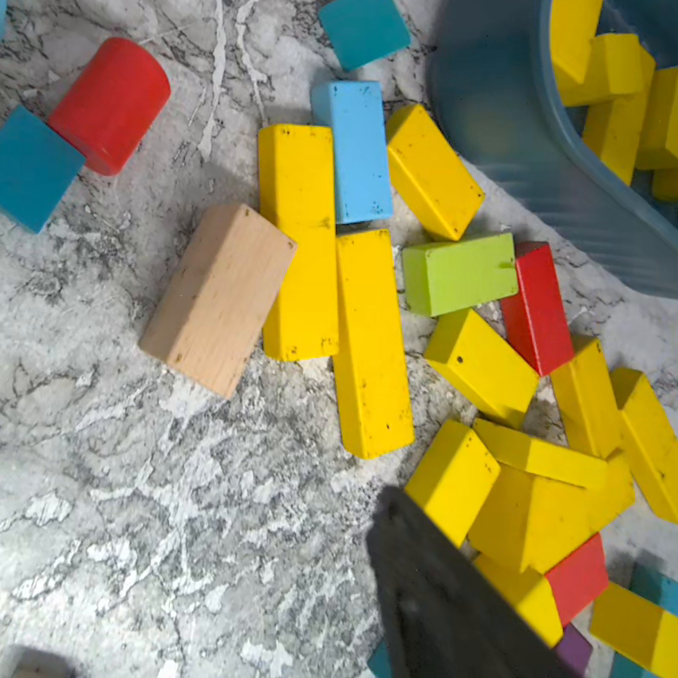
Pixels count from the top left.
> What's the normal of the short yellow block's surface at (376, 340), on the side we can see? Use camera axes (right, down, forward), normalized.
x=0.63, y=0.14, z=-0.77
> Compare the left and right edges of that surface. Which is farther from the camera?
Right
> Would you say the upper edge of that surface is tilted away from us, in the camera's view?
No
